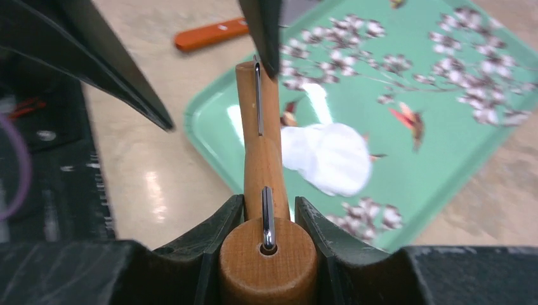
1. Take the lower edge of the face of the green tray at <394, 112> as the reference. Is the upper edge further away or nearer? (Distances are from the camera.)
Further away.
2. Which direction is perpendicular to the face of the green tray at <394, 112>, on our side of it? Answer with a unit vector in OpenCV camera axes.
(0.02, -0.28, -0.96)
